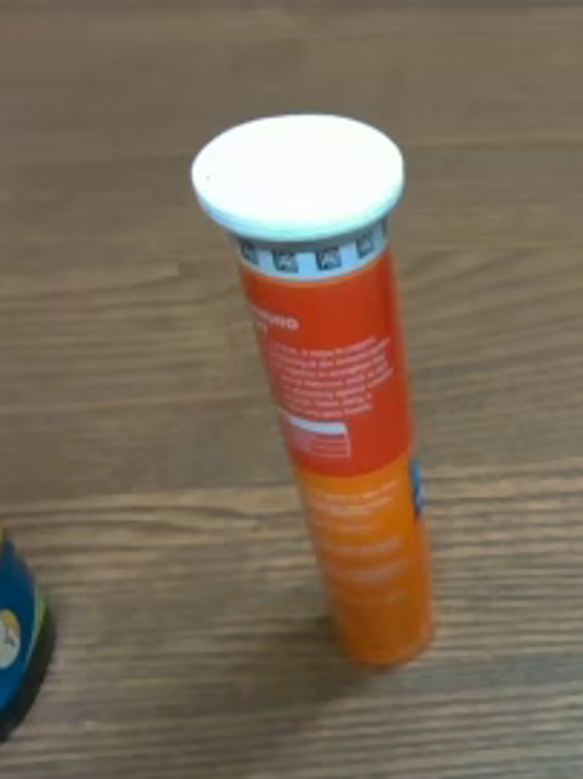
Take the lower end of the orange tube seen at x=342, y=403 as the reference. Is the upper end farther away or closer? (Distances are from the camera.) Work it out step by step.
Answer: Ends: upper x=280, y=118; lower x=399, y=663
Axis, lower to upper (right, down, forward): (-0.18, -0.74, -0.65)
Result: closer
